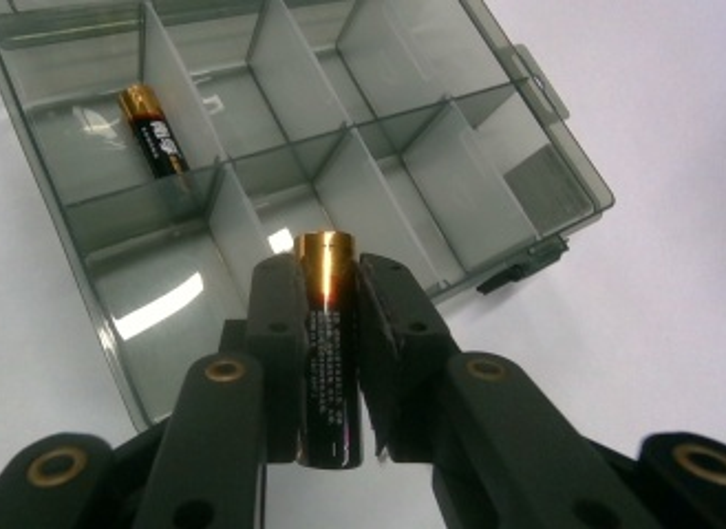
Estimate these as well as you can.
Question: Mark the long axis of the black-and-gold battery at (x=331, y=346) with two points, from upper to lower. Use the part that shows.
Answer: (x=332, y=232) and (x=331, y=468)

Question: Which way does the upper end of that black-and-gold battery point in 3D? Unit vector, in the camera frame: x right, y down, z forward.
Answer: (-0.01, -0.97, 0.24)

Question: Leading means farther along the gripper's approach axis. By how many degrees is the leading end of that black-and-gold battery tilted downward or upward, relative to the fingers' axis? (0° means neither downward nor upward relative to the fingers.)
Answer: 59 degrees up

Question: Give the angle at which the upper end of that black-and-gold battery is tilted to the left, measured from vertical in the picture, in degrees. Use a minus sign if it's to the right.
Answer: 0

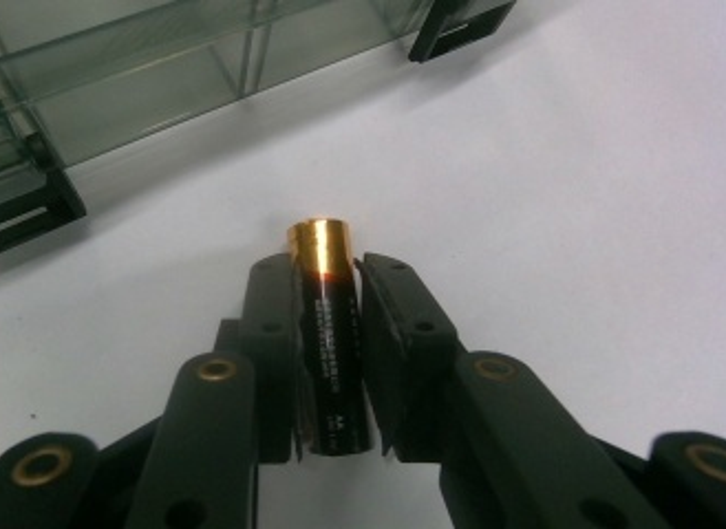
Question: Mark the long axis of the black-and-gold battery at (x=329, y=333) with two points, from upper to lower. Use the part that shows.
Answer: (x=319, y=218) and (x=338, y=455)

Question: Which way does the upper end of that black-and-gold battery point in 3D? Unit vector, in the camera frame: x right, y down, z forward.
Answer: (-0.09, -0.98, 0.15)

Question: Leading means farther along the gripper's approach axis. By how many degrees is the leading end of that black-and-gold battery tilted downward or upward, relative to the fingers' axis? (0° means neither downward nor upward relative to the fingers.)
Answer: 63 degrees up

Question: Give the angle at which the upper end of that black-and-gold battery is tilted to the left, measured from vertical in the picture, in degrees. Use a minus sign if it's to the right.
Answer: 5

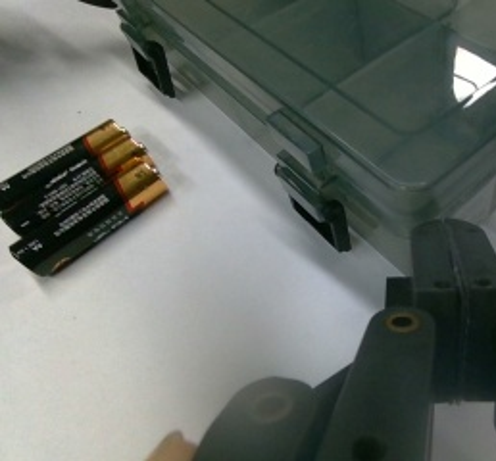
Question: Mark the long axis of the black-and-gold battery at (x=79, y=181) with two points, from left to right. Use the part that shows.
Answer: (x=7, y=225) and (x=140, y=143)

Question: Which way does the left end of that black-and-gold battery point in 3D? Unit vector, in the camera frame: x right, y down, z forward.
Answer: (-0.74, 0.65, -0.18)

